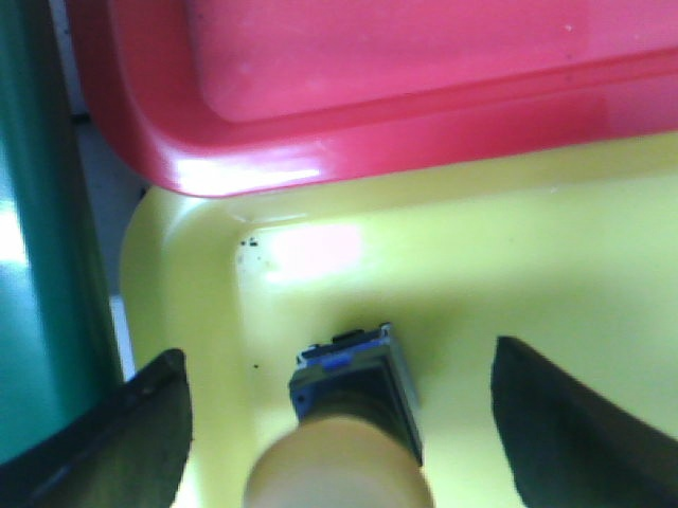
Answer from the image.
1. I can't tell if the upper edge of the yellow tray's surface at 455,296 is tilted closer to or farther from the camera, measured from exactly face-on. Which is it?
Closer.
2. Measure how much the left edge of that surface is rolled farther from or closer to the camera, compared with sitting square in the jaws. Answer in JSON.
{"direction": "farther", "degrees": 6}
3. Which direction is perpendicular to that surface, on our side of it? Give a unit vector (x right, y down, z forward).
(-0.10, 0.14, -0.99)
